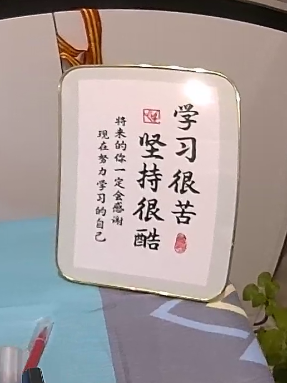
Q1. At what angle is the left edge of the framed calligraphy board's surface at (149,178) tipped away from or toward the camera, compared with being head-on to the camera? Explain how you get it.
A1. Normal (right, down, forward): x=-0.05, y=0.00, z=-1.00
Result: away from the camera by 2 degrees

